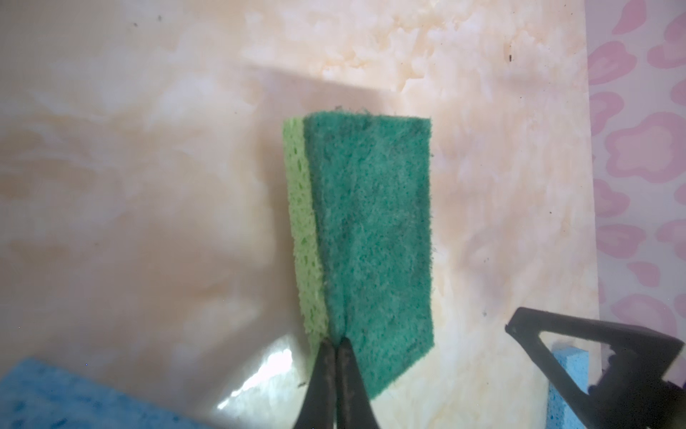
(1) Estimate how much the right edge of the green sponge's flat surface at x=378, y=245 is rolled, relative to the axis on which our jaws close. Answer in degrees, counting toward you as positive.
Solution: -34
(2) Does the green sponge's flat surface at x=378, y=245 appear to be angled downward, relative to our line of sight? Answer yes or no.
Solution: Yes.
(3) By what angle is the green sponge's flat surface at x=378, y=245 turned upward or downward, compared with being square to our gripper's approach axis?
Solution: Up by 21°.
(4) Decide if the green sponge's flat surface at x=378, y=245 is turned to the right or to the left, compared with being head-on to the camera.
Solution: Right.
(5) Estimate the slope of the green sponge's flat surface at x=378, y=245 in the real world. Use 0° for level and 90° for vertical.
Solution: 6°.
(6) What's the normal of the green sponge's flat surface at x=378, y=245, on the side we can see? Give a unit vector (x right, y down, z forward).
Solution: x=0.60, y=0.07, z=-0.80
